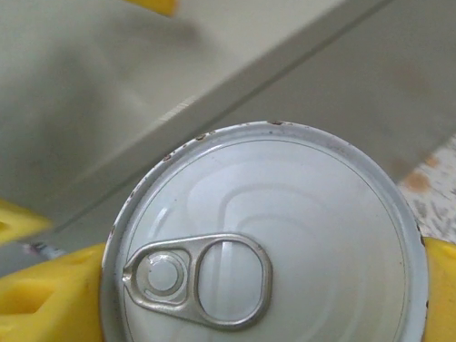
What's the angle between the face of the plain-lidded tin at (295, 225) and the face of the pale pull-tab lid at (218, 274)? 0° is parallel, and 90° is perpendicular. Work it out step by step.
Normal (right, down, forward): (-0.13, -0.05, -0.99)
Other normal: (-0.05, -0.10, -0.99)
Result: 6°.

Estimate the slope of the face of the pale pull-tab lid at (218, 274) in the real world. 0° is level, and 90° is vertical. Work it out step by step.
Normal (right, down, forward): (-0.05, -0.10, -0.99)
Up: (-0.28, -0.44, -0.85)
Result: 25°.

